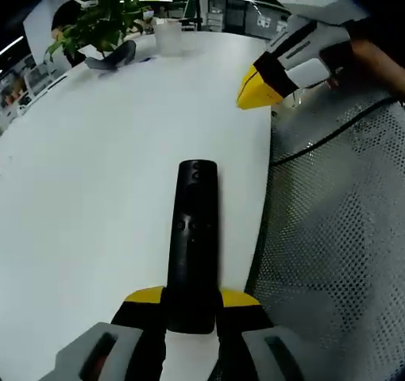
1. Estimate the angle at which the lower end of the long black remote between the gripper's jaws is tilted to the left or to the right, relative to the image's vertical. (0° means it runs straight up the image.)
Left by 2°
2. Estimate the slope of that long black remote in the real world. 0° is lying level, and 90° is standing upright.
3°
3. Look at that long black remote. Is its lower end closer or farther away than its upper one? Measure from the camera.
Closer
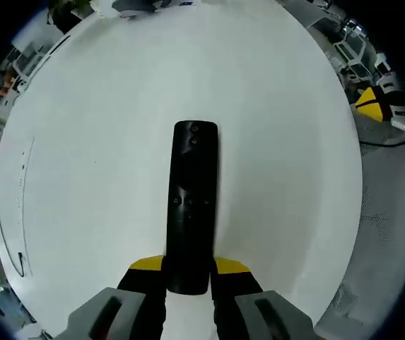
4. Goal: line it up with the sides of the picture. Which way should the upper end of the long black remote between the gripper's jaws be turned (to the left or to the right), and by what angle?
Turn it left by 3°
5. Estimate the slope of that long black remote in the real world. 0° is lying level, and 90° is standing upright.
3°
